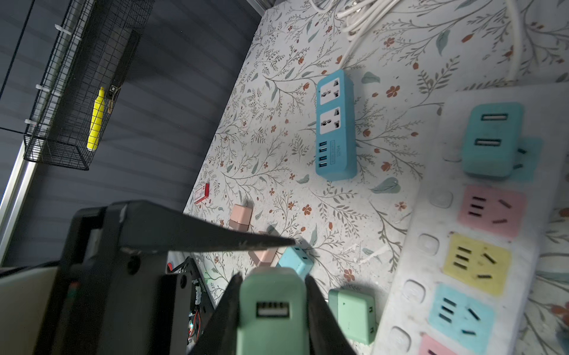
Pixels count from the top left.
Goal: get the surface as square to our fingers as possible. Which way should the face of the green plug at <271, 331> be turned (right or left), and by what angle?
0°
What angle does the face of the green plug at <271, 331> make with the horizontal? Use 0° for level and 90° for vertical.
46°
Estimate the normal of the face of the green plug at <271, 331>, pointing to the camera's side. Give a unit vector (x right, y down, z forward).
[0.05, -0.21, -0.98]
